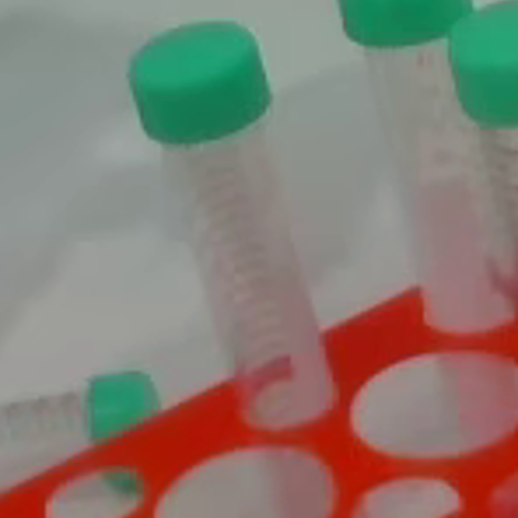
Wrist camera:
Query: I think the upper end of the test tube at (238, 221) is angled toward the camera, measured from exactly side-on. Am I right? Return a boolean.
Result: true
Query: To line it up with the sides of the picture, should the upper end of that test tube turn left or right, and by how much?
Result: turn it 16 deg right
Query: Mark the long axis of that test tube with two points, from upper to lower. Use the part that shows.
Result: (183, 27) and (295, 426)
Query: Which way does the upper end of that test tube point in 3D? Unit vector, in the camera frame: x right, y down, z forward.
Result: x=-0.20, y=-0.73, z=-0.65
